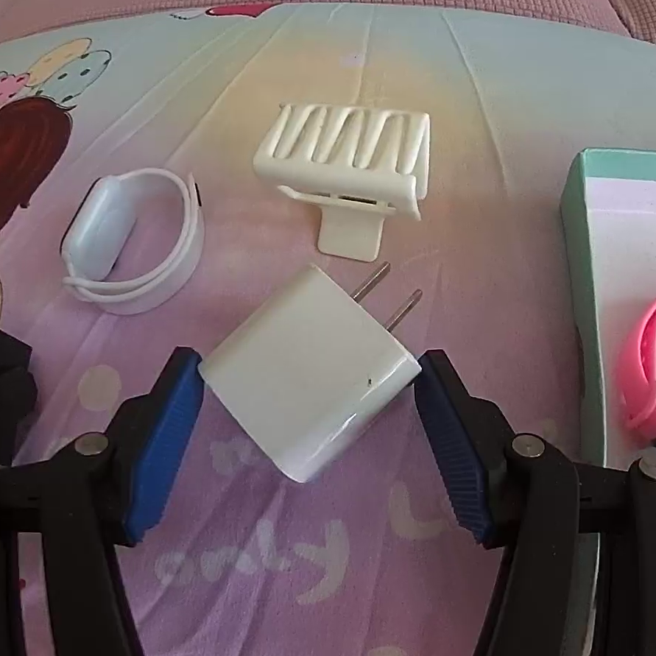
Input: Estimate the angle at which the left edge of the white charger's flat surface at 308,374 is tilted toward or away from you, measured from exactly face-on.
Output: 9 deg away from me
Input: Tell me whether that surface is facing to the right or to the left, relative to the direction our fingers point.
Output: To the left
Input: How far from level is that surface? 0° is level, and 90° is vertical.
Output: 12 deg
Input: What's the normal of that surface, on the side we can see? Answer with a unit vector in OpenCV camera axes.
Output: x=-0.12, y=-0.17, z=-0.98
